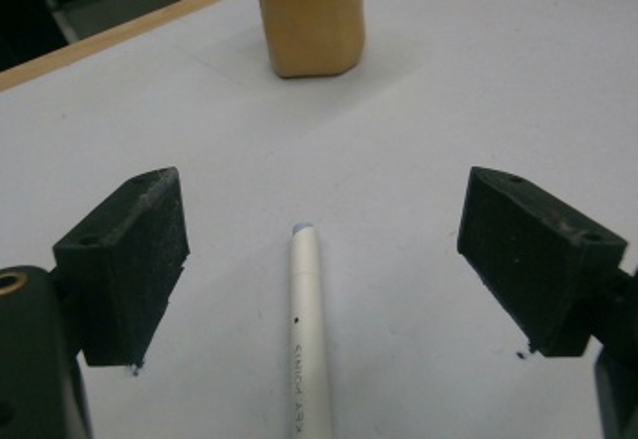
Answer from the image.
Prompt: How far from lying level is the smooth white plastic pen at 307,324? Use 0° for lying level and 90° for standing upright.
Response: 1°.

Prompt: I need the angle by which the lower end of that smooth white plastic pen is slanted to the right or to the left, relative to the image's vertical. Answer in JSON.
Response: {"direction": "right", "degrees": 3}

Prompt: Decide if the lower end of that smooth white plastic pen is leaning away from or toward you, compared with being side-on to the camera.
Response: Toward.

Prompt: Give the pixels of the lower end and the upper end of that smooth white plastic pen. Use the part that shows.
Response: 312,438 and 302,223

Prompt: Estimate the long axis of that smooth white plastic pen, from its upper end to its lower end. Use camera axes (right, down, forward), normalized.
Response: [0.06, 0.74, -0.67]

